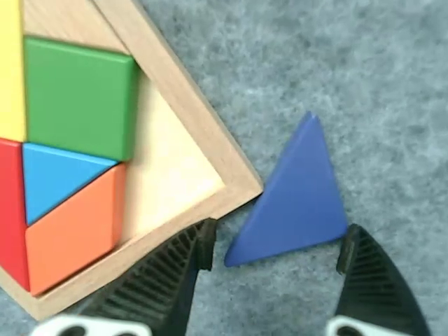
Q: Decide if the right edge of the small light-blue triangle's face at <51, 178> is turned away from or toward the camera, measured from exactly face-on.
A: toward the camera
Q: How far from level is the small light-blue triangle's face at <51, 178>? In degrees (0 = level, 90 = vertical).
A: 1 degree
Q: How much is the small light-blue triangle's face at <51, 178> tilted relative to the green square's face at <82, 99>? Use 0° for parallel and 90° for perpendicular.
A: 1 degree
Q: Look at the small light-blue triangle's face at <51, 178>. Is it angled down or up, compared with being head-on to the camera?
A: down
